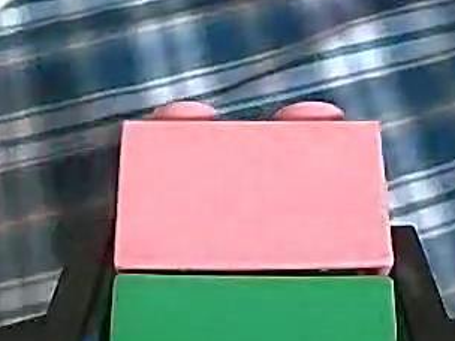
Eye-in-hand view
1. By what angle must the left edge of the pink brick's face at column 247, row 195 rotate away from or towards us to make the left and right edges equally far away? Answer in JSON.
{"turn": "away", "degrees": 3}
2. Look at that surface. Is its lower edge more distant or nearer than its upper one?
Nearer.
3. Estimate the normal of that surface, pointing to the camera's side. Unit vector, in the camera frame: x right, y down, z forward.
x=0.03, y=-0.35, z=-0.94
